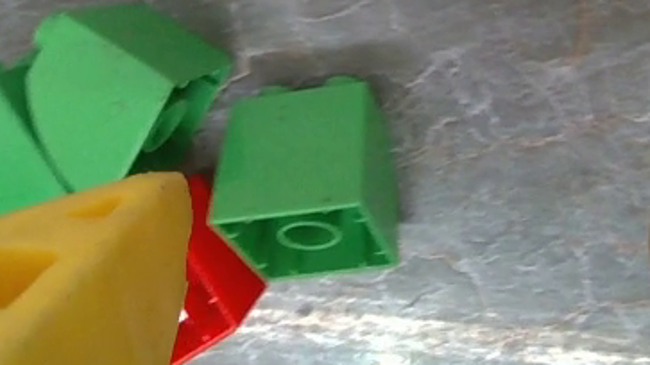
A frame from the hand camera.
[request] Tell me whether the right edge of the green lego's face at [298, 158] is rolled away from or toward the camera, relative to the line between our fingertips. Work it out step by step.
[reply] Normal (right, down, forward): x=-0.26, y=-0.44, z=-0.86
Line between the fingertips: x=0.99, y=0.02, z=-0.13
Result: Toward the camera.
